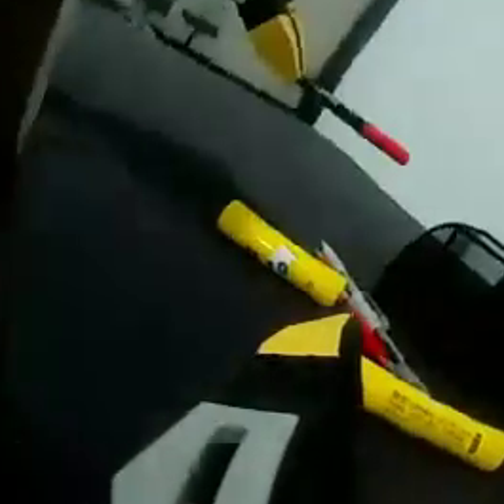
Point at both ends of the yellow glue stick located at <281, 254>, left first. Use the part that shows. <223, 209> and <342, 295>
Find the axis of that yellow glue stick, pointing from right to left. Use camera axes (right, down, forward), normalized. [-0.81, -0.56, 0.17]
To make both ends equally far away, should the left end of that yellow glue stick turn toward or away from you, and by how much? Turn it toward me by 7°
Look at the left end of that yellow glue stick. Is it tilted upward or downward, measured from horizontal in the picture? Up
